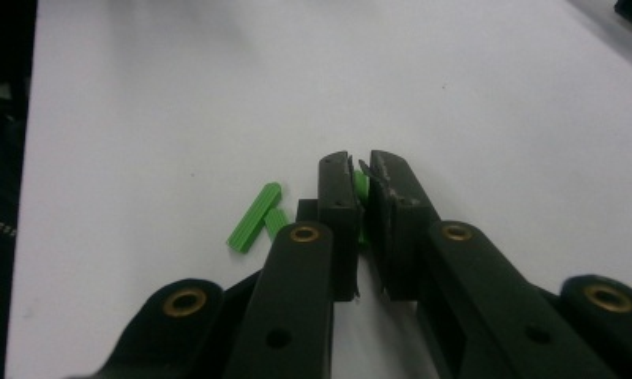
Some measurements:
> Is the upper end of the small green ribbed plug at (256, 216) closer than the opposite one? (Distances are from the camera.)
no
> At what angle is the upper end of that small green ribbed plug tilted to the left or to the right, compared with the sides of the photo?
33 degrees right
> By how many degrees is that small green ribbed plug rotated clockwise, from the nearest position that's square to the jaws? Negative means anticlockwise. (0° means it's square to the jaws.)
34
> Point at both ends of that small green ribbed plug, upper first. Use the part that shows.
(276, 183) and (234, 250)
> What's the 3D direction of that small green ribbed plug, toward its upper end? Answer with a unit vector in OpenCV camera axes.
[0.47, -0.81, 0.36]
